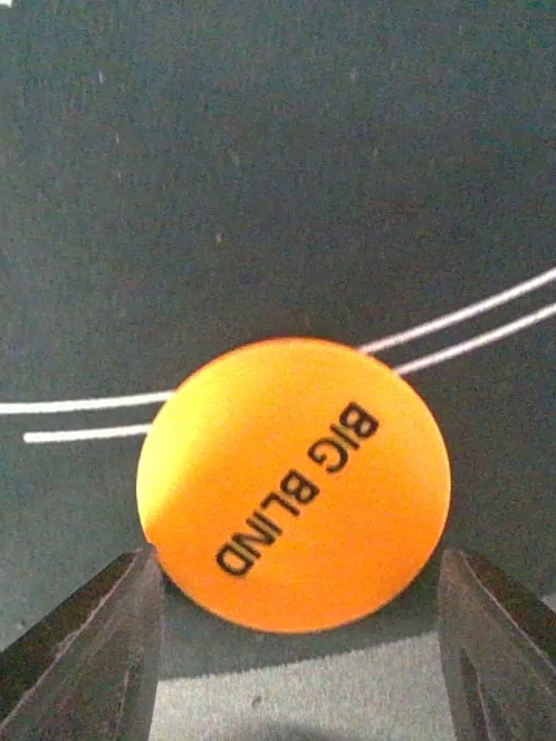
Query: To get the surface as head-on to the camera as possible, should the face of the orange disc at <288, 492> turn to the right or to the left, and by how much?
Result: Turn it 1 degree to the left
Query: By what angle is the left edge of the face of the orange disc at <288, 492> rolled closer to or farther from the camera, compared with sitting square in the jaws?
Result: 2 degrees closer to the camera
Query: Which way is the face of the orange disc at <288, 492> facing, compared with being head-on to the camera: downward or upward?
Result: Downward
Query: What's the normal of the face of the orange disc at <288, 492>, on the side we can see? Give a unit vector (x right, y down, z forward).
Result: x=0.00, y=0.20, z=-0.98
